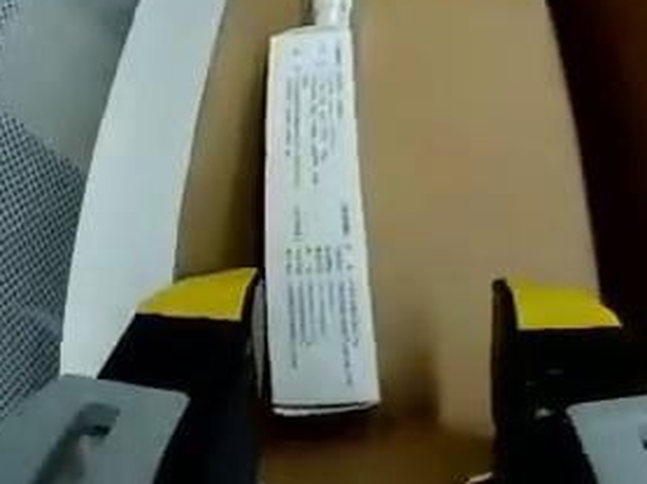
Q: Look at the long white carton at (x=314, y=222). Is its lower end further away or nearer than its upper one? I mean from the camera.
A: Nearer
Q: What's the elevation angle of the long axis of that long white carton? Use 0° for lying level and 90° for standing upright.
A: 1°
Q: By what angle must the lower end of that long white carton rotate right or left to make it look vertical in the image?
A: Turn it 4° left
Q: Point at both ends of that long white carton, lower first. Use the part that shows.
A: (x=331, y=412) and (x=305, y=29)
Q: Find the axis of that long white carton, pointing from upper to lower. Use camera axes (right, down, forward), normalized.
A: x=0.06, y=0.96, z=-0.26
